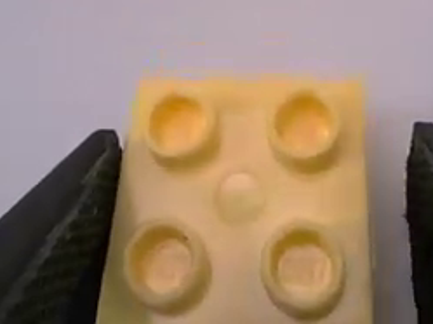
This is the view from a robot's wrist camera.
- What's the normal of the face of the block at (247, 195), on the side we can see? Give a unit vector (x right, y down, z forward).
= (-0.15, -0.27, -0.95)
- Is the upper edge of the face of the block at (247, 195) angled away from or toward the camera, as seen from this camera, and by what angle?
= 13° away from the camera
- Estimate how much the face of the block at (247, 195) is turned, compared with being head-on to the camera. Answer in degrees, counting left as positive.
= 7
